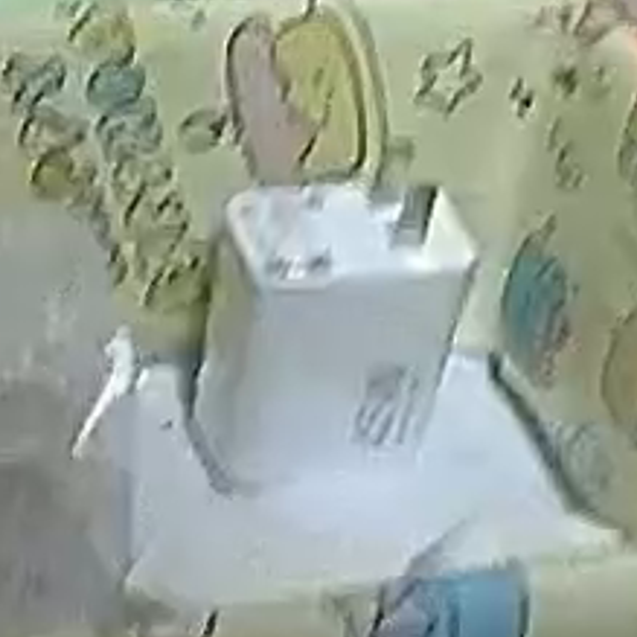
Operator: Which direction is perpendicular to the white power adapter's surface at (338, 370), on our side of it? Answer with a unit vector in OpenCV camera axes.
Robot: x=0.29, y=0.66, z=-0.70
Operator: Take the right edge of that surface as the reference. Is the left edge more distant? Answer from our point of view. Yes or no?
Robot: No.
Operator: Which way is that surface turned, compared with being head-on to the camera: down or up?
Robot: Down.
